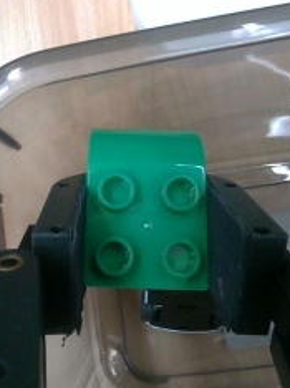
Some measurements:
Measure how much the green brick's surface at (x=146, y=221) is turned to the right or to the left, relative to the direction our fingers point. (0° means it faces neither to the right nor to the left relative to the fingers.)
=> Left by 1 degree.
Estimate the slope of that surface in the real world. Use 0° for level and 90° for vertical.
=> 9 degrees.
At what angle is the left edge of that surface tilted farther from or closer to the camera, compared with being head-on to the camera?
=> Closer by 6 degrees.
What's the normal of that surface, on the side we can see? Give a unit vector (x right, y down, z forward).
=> (0.09, 0.01, -1.00)
